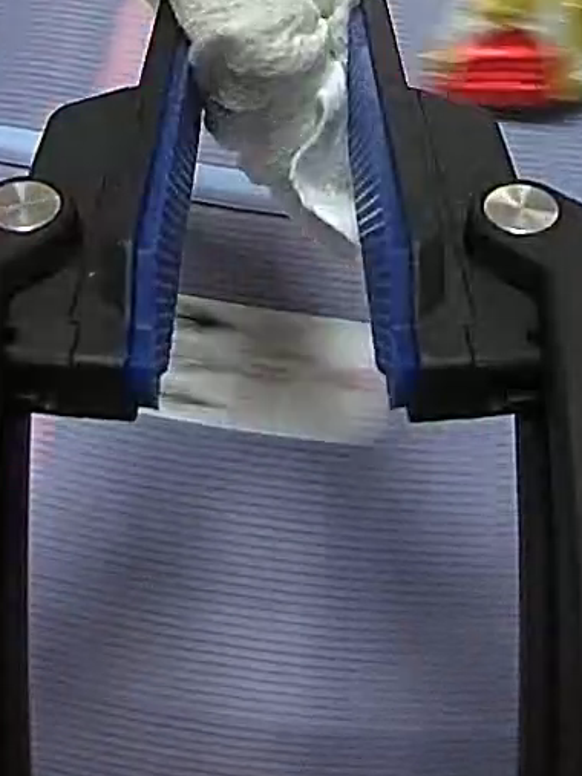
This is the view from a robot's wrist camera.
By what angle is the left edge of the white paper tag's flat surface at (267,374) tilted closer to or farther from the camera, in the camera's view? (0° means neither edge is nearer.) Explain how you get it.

Normal (right, down, forward): x=0.08, y=-0.24, z=-0.97
Result: 3 degrees closer to the camera

